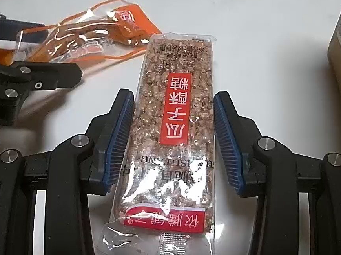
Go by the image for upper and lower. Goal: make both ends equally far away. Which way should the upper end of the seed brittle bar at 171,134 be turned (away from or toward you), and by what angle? Turn it toward me by 28 deg.
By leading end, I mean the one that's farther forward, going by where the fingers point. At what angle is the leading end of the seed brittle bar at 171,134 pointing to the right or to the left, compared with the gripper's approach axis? Right by 6 deg.
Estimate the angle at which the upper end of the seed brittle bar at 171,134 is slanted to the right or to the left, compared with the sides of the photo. Right by 6 deg.
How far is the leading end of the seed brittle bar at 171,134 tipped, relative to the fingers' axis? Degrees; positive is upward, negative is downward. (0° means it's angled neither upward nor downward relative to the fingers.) 28
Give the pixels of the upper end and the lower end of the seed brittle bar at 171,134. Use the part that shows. 181,35 and 160,231
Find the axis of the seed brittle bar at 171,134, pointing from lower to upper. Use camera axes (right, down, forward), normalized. x=0.10, y=-0.90, z=0.42
